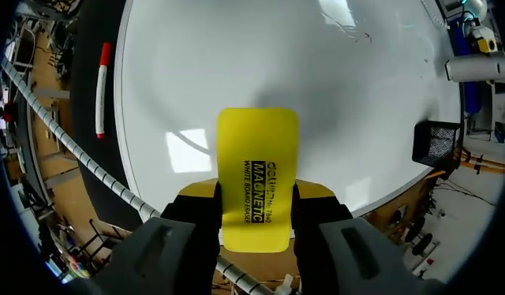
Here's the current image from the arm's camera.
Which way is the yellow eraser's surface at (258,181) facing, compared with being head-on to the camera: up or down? Down.
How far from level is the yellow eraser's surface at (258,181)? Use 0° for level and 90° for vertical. 5 deg.
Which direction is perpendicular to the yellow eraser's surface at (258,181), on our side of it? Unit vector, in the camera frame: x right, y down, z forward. [-0.01, 0.15, -0.99]
